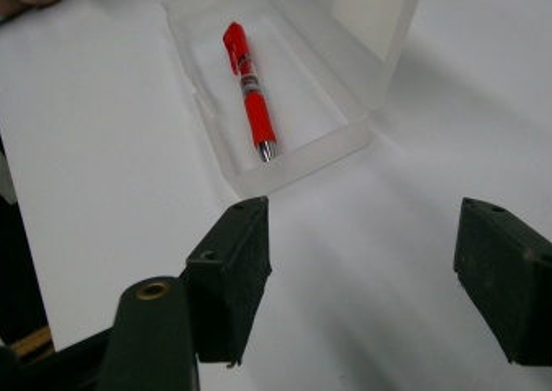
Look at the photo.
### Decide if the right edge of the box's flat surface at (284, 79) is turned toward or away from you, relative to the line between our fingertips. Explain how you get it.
Normal (right, down, forward): [-0.30, -0.55, -0.78]
Line between the fingertips: [0.99, 0.01, -0.14]
Result: toward me

